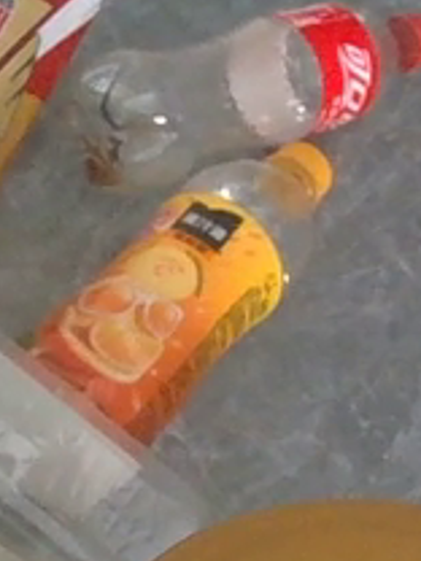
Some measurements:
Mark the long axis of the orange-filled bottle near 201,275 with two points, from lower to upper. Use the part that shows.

86,403 and 316,148

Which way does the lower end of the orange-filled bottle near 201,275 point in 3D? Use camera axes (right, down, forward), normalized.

x=-0.49, y=0.55, z=-0.67

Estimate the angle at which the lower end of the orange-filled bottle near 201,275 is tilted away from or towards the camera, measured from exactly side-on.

Towards the camera by 44 degrees.

